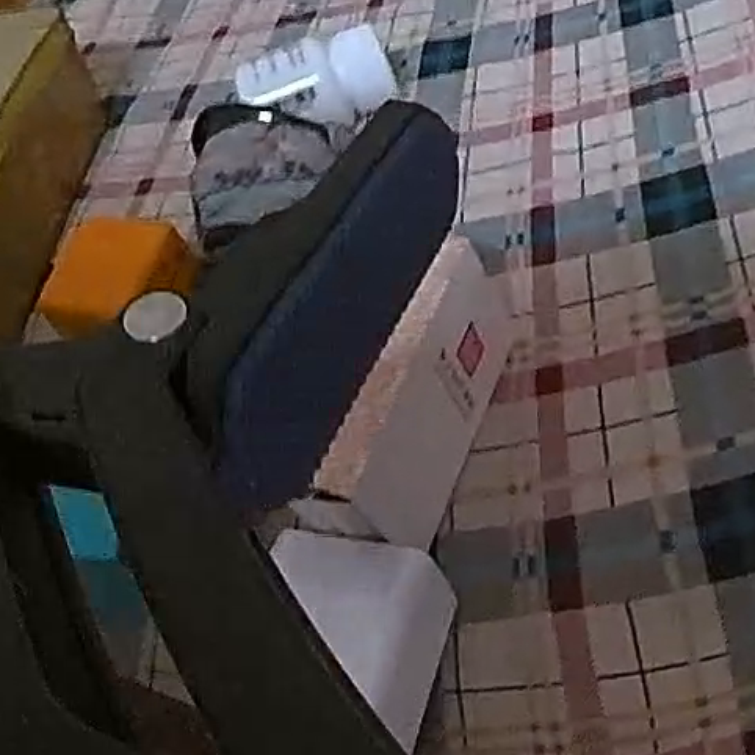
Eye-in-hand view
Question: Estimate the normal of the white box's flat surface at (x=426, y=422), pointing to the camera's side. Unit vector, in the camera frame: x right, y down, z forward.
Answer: [0.82, 0.13, -0.56]

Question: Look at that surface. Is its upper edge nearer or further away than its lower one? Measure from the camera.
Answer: nearer

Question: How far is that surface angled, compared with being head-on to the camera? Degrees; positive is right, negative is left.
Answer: 59

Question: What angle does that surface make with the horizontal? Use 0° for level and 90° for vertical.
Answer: 87°

